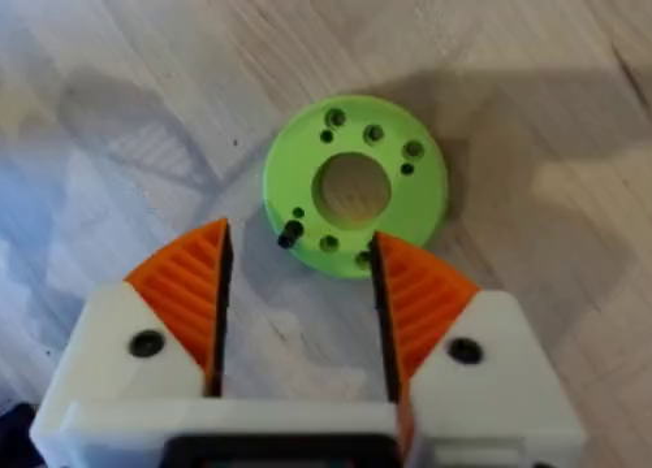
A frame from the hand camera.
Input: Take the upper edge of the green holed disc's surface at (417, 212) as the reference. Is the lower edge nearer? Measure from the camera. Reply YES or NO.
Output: NO
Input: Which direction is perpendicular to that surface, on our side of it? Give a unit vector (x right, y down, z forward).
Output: [-0.18, 0.26, -0.95]
